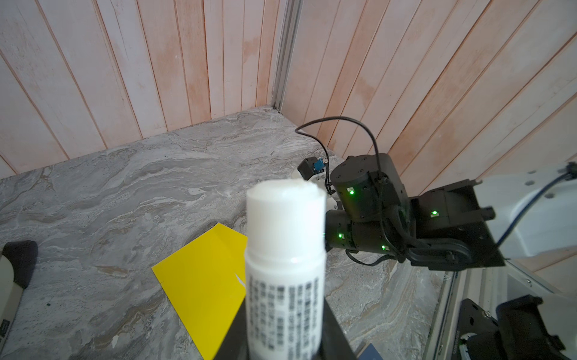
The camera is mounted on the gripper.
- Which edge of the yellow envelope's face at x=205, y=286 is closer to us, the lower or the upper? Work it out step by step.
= Normal (right, down, forward): [0.20, -0.70, -0.69]
Result: Lower
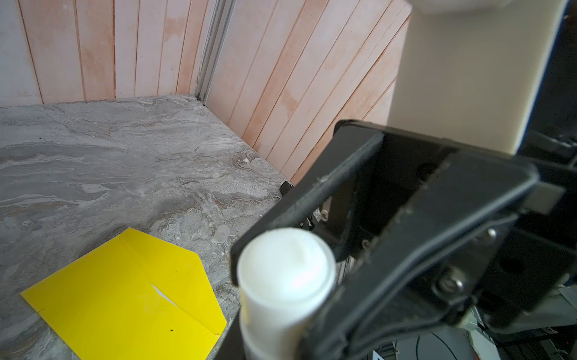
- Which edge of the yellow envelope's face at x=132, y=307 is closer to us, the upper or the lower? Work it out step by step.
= Normal (right, down, forward): [0.50, -0.66, -0.56]
Result: Lower
